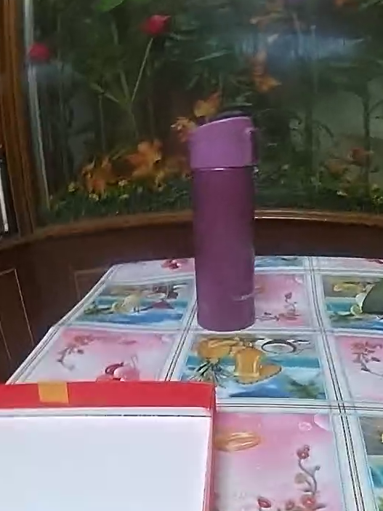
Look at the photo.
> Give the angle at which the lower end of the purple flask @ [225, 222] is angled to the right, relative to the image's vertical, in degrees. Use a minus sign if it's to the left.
0
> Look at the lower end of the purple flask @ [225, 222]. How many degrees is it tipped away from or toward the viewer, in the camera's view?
Away from the viewer by 12 degrees.
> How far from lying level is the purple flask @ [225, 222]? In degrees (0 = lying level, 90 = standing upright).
88 degrees.
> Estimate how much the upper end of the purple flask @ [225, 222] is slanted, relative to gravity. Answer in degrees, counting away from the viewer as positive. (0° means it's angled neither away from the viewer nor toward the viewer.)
-2
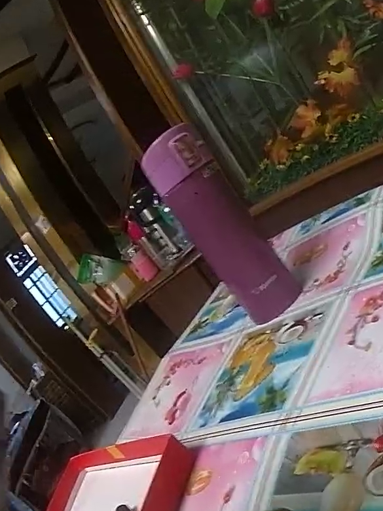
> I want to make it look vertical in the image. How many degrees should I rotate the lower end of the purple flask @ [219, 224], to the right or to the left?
Turn it to the left by 34 degrees.
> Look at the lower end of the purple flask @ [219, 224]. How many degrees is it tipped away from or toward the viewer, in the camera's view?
Away from the viewer by 8 degrees.
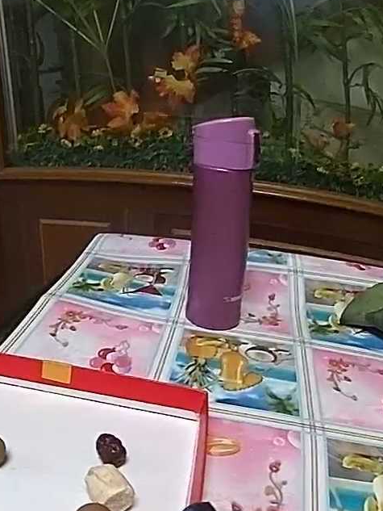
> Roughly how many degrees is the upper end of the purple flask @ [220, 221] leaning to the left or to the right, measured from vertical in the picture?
To the right by 5 degrees.
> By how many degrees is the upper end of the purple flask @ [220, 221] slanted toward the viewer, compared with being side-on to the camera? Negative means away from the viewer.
16
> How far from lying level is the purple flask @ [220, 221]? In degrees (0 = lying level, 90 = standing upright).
89 degrees.
